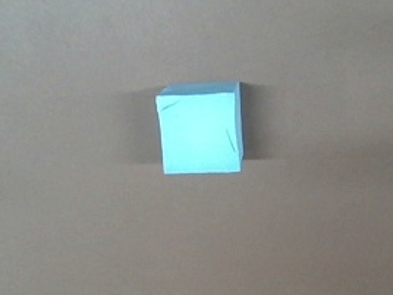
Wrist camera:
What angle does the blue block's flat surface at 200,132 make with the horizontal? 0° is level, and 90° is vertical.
1°
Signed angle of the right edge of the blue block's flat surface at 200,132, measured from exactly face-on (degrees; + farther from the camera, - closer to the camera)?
-7
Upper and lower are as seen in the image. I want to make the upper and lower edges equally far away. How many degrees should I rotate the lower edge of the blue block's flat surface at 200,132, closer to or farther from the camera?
turn it 13° closer to the camera
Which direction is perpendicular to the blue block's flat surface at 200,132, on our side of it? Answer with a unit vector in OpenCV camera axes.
[-0.13, 0.25, -0.96]
